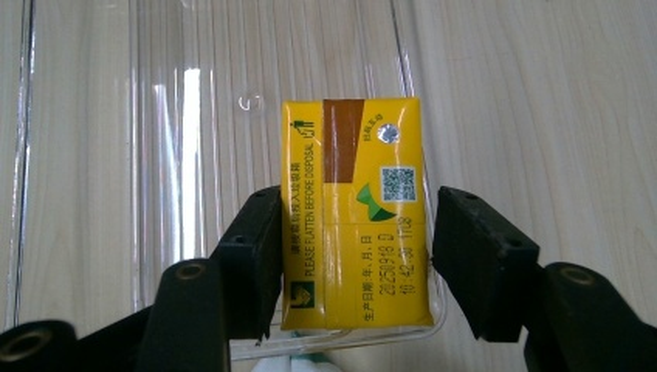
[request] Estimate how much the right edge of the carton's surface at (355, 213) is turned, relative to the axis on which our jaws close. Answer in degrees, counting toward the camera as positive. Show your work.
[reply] Normal (right, down, forward): [-0.01, -0.18, -0.98]
Line between the fingertips: [1.00, 0.01, 0.01]
Result: 1
